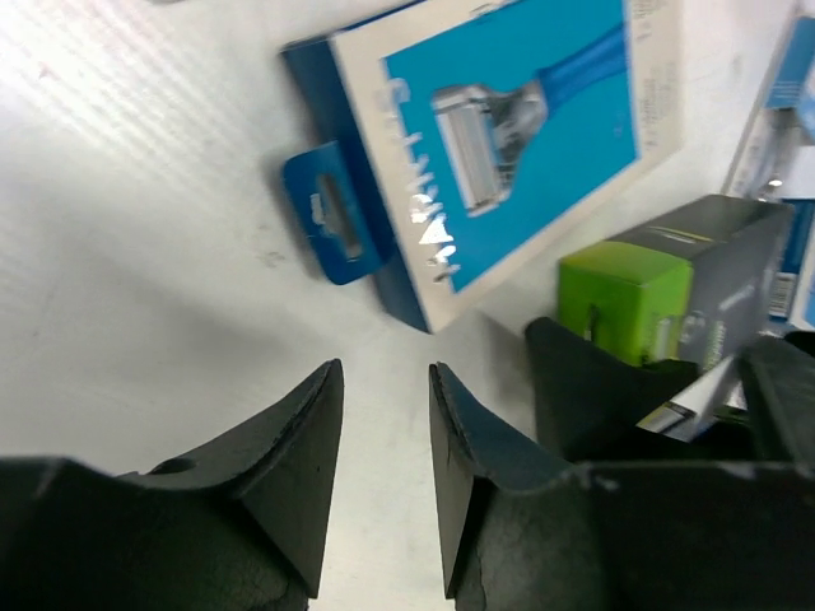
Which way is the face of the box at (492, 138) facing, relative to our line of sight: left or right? right
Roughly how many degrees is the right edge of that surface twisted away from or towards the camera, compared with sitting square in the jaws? 38 degrees away
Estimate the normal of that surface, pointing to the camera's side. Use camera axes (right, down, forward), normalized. [0.60, 0.27, -0.75]
